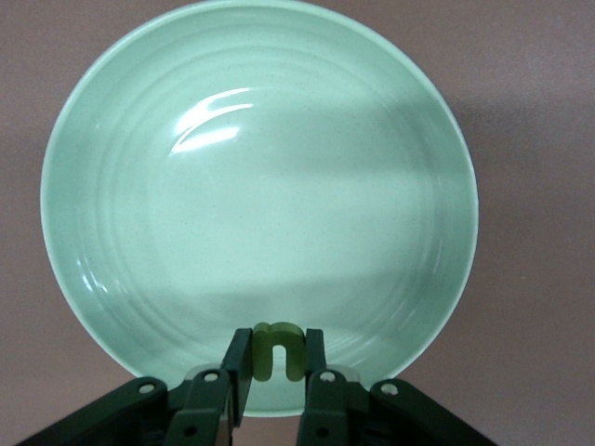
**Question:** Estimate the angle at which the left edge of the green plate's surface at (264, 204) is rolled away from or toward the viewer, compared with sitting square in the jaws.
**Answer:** 1 degree away from the viewer

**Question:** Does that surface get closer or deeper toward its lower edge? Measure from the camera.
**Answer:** Deeper

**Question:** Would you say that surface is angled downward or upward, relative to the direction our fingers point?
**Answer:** Downward

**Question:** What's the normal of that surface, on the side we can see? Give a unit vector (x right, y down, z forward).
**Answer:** (-0.01, 0.28, -0.96)

